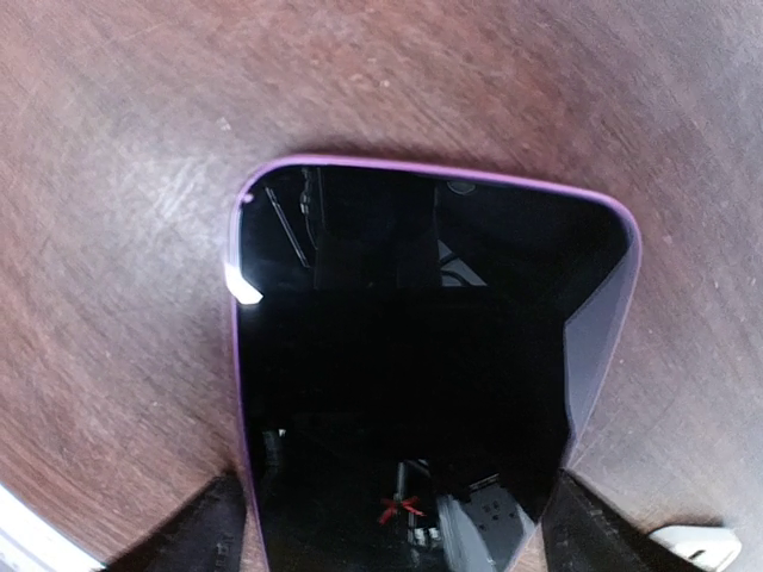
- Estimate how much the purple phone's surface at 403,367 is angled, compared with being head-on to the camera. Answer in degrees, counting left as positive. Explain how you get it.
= Normal (right, down, forward): [0.00, 0.32, -0.95]
Result: -4
